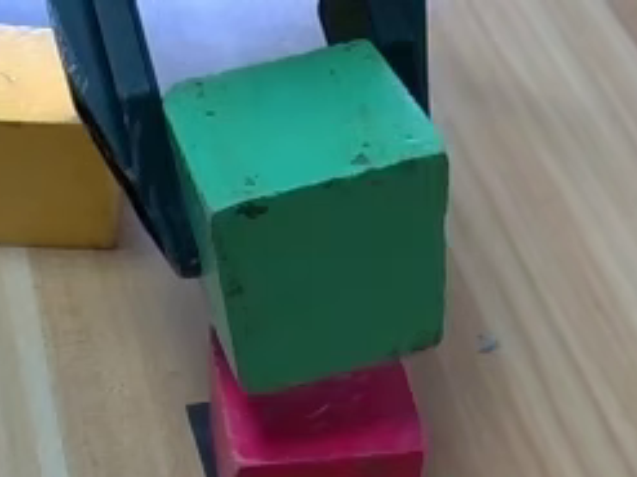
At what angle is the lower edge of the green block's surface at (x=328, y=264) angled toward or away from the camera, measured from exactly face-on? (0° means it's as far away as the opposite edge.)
33 degrees away from the camera
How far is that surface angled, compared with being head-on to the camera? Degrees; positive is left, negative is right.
-19
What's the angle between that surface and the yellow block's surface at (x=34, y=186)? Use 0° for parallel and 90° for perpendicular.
17 degrees
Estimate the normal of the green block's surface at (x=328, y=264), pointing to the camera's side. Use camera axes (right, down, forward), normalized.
[0.27, 0.50, -0.82]
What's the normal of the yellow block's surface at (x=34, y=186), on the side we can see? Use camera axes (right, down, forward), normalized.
[0.02, 0.63, -0.77]
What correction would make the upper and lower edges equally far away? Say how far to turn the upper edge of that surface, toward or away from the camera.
Turn it 38 degrees away from the camera
